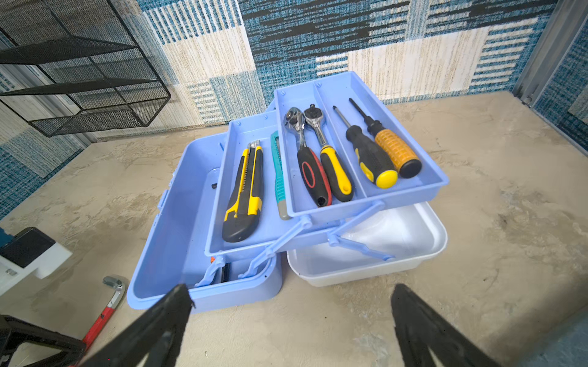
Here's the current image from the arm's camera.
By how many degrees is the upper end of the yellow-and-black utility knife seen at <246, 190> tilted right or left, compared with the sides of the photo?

right by 10 degrees

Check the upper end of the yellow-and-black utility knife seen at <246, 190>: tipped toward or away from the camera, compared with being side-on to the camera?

away from the camera

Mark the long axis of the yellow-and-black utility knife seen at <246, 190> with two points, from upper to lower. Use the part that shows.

<256, 139> and <237, 243>

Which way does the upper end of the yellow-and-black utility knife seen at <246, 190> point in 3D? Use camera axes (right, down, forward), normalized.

[-0.02, -0.71, 0.71]

